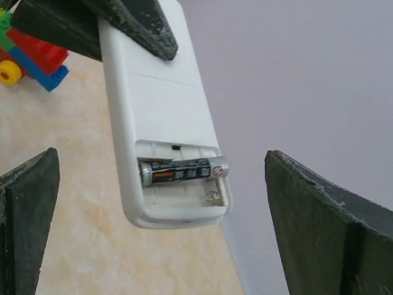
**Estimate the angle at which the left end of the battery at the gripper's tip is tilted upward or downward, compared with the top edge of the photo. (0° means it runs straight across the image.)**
Downward by 5 degrees

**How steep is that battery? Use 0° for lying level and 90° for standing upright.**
21 degrees

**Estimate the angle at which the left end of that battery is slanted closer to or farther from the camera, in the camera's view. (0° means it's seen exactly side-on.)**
Closer to the camera by 32 degrees

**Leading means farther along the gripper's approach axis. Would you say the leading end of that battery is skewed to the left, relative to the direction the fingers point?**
Nope

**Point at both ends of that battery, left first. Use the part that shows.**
column 140, row 175 and column 228, row 166

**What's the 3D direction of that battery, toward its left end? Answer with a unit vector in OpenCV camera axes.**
(-0.83, 0.05, -0.56)

